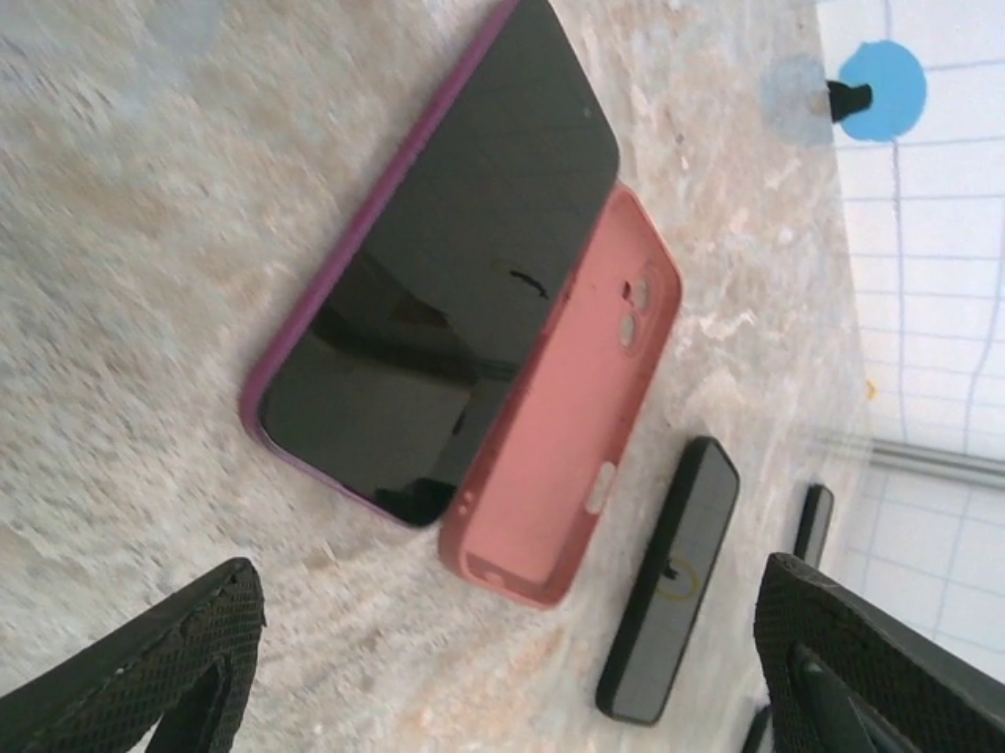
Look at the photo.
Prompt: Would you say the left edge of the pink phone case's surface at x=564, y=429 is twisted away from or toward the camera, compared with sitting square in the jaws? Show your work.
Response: Normal (right, down, forward): (0.75, 0.16, -0.64)
Line between the fingertips: (1.00, -0.01, -0.01)
Result: toward

